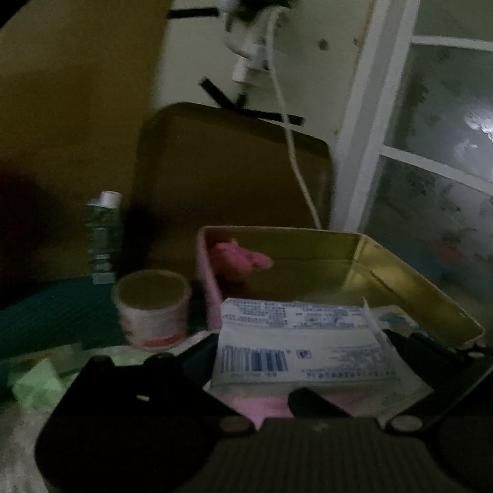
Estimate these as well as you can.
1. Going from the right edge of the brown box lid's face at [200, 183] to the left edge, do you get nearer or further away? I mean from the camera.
Nearer
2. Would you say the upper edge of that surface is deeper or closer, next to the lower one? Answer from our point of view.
Closer
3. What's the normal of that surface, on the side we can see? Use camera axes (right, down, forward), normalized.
[0.32, 0.35, -0.88]
